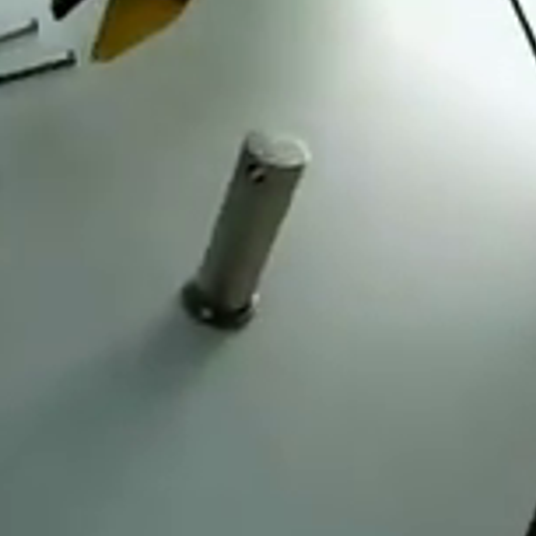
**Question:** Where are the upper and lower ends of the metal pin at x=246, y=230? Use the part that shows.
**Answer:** x=281, y=135 and x=209, y=324

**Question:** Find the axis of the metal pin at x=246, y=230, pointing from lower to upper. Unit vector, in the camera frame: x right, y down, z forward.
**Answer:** (0.29, -0.71, -0.64)

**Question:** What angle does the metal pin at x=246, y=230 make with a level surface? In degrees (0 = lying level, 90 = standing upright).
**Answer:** 88°

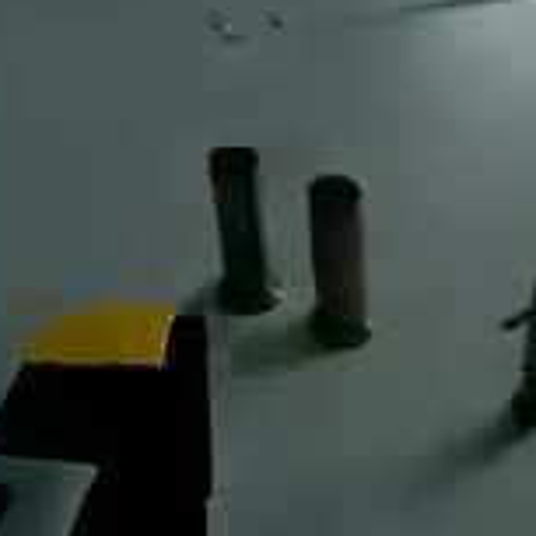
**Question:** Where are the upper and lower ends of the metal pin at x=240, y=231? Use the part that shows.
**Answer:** x=232, y=148 and x=251, y=314

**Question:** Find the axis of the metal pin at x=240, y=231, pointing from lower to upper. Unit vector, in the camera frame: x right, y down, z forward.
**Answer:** (-0.06, -0.76, -0.65)

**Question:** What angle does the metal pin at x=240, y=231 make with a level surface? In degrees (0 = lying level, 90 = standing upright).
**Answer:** 90°

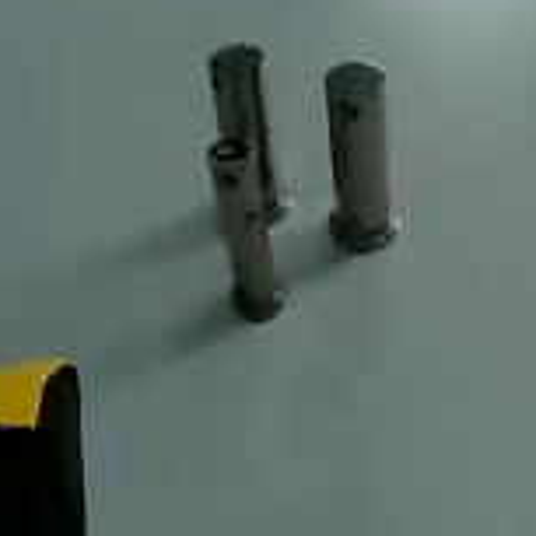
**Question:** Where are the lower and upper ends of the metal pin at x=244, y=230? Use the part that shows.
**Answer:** x=262, y=320 and x=229, y=140

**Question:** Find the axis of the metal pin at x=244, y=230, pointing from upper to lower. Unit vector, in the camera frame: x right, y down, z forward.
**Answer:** (0.12, 0.70, 0.70)

